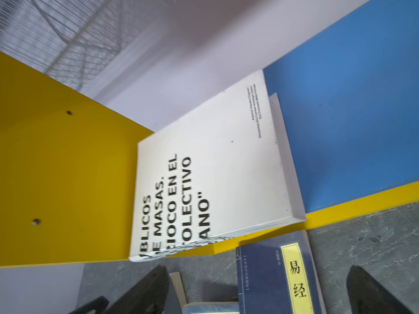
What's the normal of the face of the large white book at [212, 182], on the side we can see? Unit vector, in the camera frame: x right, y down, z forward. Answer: (-0.66, -0.31, -0.68)
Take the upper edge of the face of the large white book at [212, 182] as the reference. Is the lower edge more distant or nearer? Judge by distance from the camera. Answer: Nearer
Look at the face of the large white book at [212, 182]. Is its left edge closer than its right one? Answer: No
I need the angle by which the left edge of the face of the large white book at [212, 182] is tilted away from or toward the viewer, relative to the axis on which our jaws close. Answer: 29 degrees away
